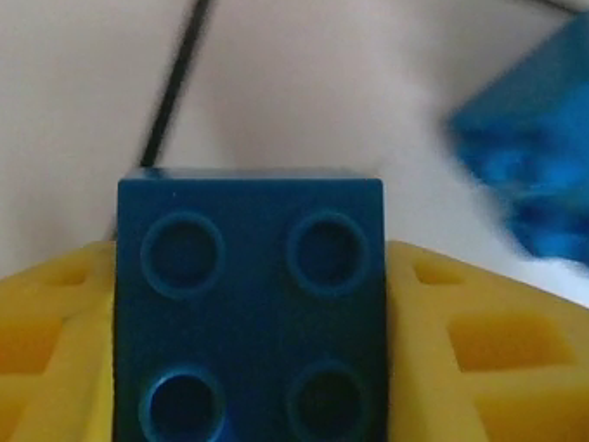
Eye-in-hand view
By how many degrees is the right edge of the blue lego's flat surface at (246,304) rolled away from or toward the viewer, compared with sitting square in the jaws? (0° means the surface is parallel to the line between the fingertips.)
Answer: 1° away
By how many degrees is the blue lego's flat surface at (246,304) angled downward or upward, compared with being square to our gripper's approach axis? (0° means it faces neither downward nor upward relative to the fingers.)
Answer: 43° up
